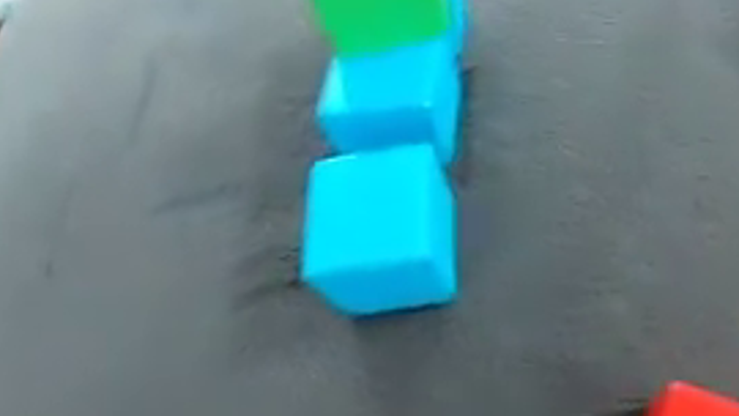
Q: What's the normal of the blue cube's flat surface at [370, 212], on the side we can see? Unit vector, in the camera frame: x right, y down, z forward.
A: [-0.30, -0.47, -0.83]
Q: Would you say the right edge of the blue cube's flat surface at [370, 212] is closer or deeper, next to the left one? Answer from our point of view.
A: Closer.
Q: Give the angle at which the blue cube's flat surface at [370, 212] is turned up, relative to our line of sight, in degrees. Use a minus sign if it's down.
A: 29
